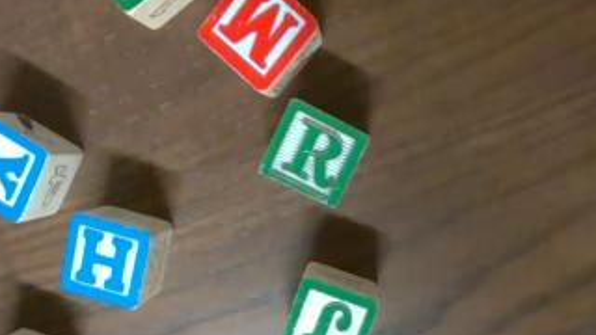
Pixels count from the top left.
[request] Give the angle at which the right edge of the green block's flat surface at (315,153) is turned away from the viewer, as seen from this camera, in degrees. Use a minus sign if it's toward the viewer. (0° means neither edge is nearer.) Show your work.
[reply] Normal (right, down, forward): (-0.09, 0.03, -1.00)
Result: -3
